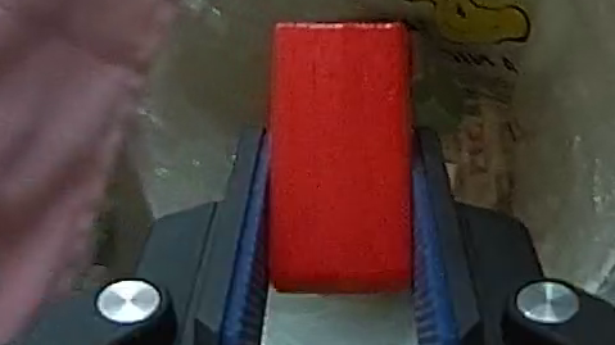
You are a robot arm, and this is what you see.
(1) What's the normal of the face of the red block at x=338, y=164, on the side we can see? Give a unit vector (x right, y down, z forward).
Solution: (-0.03, -0.22, -0.98)
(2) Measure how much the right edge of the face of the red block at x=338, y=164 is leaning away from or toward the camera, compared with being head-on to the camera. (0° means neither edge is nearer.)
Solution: 0°
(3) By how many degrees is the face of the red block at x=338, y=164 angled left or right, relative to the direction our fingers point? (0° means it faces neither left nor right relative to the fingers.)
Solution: 0°
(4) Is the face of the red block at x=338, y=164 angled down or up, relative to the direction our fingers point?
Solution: up
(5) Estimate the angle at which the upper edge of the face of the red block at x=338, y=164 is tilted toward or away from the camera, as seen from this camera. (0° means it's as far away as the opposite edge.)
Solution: away by 13°
